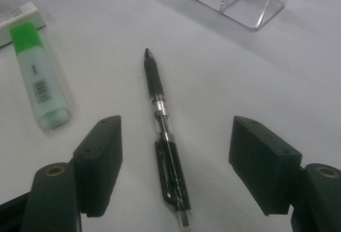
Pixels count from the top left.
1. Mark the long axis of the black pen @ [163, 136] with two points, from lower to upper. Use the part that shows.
[181, 231] and [147, 48]
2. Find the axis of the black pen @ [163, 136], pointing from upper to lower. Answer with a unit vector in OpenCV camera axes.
[0.19, 0.87, -0.45]
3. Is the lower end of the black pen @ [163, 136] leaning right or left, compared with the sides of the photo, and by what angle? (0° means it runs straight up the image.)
Right by 11 degrees.
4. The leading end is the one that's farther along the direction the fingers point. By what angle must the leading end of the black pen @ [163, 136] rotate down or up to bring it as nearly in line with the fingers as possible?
Turn it down by 44 degrees.
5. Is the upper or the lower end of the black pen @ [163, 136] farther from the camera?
The upper end.
